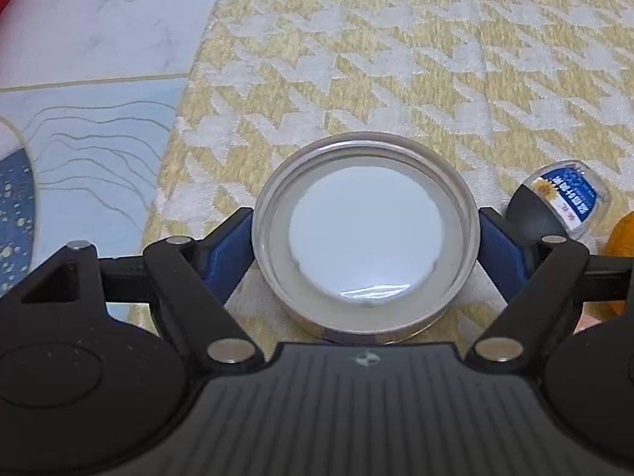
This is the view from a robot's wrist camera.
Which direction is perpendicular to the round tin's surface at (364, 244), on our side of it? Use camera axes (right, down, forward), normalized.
x=-0.12, y=-0.34, z=-0.93
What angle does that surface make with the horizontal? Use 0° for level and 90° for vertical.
4 degrees
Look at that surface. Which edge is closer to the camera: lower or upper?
the lower edge
